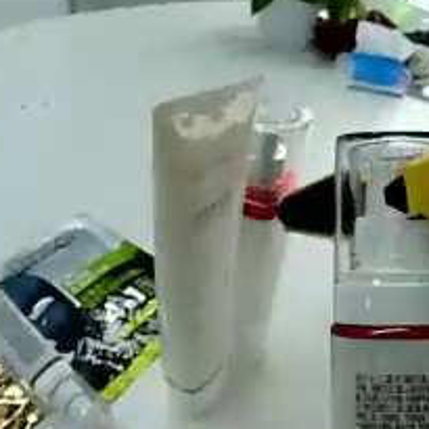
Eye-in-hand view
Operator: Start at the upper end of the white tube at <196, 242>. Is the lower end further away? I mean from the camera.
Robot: Yes.
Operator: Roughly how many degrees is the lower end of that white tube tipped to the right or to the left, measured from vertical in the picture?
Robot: 2° left.
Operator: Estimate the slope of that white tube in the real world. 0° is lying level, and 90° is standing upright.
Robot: 86°.
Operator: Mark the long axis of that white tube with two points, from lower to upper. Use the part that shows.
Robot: <198, 413> and <213, 73>
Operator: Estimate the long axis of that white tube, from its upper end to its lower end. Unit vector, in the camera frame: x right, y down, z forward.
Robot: [-0.07, 0.85, 0.52]
